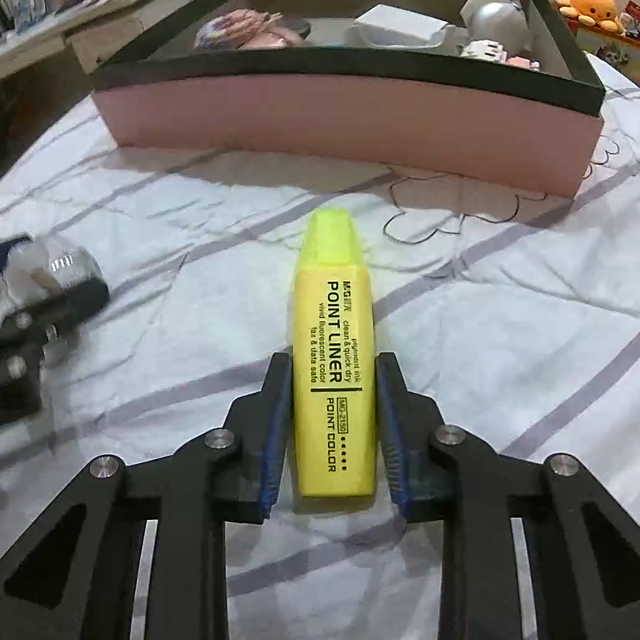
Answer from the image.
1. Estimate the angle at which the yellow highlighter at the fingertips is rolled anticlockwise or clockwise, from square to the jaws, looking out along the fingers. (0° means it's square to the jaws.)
Anticlockwise by 3°.
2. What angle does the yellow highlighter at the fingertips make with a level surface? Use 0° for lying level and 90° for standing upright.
7°.
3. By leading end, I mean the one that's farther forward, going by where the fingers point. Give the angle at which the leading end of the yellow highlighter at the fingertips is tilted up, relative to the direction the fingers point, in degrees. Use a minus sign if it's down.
46
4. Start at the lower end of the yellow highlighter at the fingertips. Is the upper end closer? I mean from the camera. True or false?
False.
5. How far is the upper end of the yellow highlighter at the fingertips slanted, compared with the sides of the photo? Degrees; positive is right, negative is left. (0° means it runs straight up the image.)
-2
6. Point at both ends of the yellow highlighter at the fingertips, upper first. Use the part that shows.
(326, 209) and (337, 506)
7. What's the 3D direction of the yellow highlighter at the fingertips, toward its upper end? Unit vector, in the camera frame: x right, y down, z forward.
x=-0.02, y=-0.93, z=0.36
